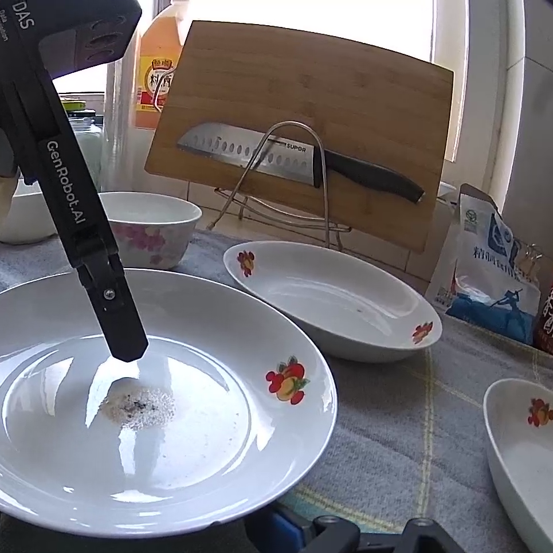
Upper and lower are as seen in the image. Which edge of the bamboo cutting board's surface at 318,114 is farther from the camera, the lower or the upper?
Upper
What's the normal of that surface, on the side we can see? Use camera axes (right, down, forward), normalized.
(-0.17, -0.11, -0.98)
